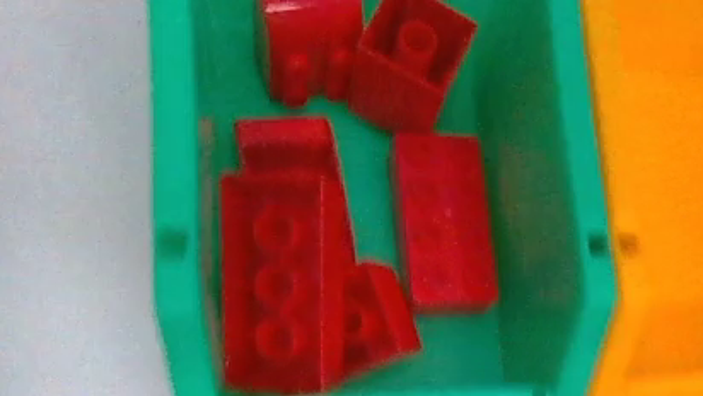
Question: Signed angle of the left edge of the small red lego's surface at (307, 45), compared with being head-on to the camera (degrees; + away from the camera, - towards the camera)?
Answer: -11

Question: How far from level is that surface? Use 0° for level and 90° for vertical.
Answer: 75 degrees

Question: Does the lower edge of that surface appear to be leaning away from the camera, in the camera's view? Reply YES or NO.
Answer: YES

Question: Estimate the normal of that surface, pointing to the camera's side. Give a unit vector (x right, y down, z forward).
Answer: [0.19, 0.78, -0.60]

